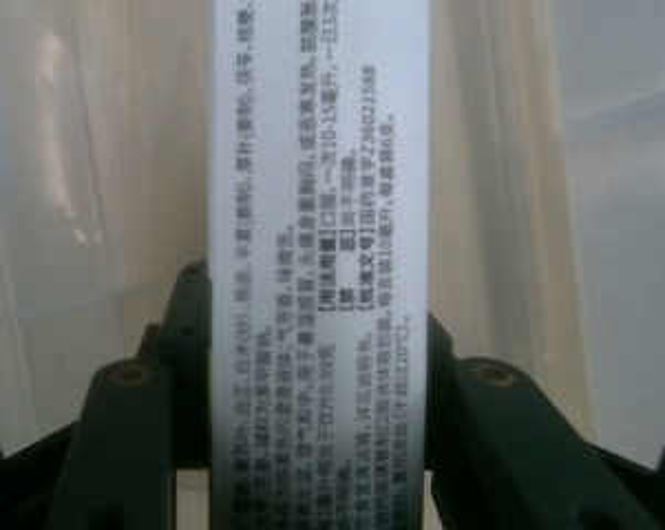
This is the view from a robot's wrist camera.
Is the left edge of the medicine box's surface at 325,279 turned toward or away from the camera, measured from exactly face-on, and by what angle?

toward by 14 degrees

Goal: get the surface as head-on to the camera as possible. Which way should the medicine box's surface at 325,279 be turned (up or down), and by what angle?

turn it up by 5 degrees

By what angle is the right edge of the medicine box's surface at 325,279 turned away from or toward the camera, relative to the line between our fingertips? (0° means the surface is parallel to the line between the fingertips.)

away by 4 degrees

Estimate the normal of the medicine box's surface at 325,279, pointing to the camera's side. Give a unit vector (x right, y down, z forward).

x=0.26, y=0.06, z=-0.96

